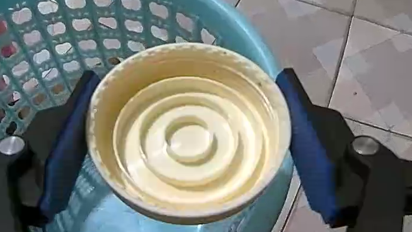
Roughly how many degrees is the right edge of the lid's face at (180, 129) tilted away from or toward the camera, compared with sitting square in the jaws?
1° toward
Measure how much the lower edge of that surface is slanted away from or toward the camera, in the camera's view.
22° toward
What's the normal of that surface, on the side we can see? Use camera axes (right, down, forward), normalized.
[0.03, -0.40, -0.92]
